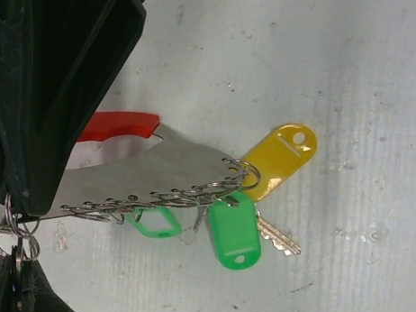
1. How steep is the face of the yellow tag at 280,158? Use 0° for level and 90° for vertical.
4°
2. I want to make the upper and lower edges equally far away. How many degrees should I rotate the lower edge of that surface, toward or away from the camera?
turn it 2° away from the camera
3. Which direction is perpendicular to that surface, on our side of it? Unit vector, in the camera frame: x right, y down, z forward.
x=0.06, y=-0.04, z=-1.00
